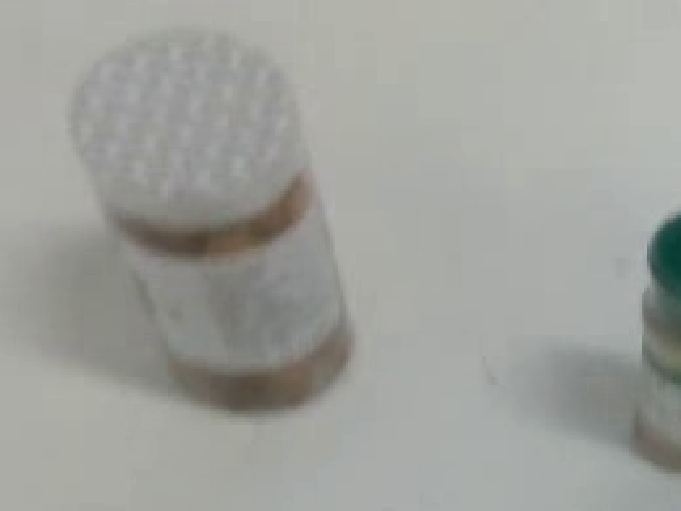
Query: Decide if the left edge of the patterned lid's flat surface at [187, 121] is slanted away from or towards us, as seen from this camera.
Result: away
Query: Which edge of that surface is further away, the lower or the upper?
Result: upper
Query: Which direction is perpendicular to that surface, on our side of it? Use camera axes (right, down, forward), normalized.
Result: [-0.12, -0.59, -0.80]
